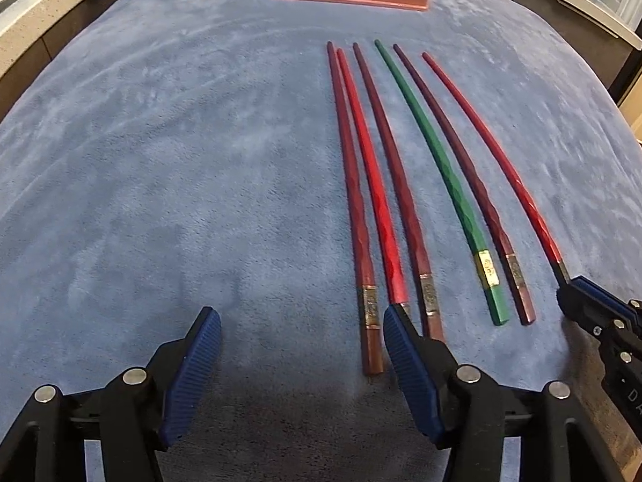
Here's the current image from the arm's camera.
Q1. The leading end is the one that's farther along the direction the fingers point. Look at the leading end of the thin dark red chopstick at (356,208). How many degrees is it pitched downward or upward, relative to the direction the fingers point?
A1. 46° up

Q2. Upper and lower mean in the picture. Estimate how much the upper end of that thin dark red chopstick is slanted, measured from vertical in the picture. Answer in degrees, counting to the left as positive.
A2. 8

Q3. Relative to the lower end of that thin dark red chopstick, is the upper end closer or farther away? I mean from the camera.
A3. farther away

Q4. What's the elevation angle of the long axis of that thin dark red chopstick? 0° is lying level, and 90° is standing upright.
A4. 0°

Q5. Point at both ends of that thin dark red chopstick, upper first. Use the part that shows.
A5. (329,42) and (373,375)

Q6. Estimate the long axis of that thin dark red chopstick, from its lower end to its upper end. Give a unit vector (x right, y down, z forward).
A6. x=-0.06, y=-0.90, z=0.43

